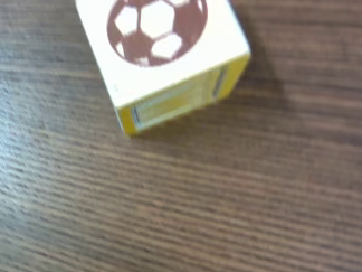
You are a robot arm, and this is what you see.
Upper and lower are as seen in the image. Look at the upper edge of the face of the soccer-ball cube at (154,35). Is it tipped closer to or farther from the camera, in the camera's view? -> farther
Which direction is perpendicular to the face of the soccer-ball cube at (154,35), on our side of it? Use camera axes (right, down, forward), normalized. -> (0.04, -0.22, -0.98)
